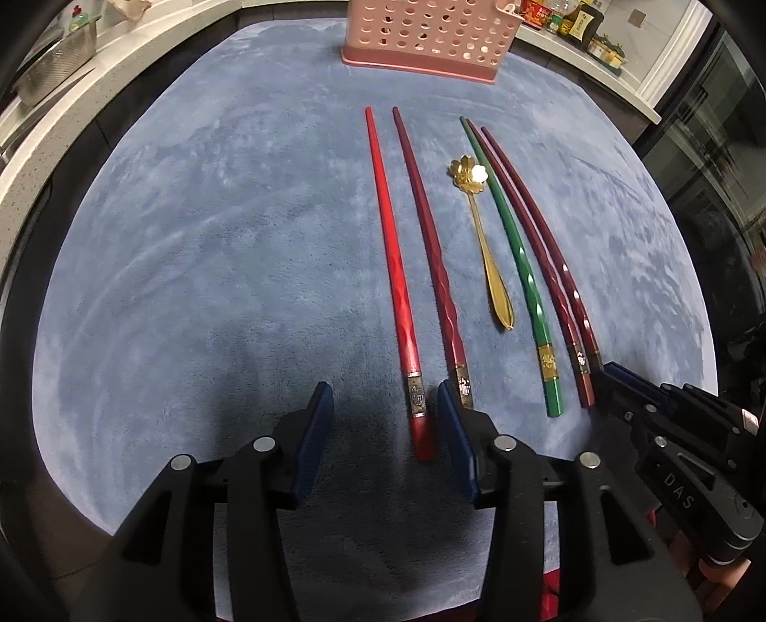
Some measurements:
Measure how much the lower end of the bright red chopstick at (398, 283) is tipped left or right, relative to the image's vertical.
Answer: right by 9 deg
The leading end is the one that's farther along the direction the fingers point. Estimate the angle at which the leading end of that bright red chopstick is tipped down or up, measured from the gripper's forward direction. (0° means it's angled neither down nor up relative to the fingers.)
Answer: up by 55 deg
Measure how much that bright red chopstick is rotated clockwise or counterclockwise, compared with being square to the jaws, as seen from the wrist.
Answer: counterclockwise by 9 deg
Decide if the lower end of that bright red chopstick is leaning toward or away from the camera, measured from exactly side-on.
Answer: toward the camera
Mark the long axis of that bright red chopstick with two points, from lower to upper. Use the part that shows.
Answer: (424, 460) and (367, 107)
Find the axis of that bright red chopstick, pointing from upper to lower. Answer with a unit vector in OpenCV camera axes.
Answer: [0.13, 0.94, -0.33]
